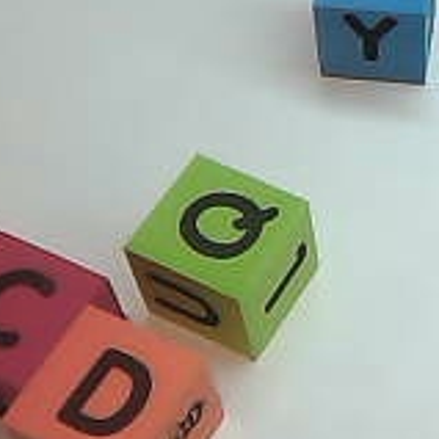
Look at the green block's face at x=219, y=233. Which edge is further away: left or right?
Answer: left
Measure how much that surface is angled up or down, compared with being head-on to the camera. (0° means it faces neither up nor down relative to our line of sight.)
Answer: 32° up
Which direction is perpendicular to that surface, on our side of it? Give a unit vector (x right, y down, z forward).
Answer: [-0.13, -0.54, -0.83]
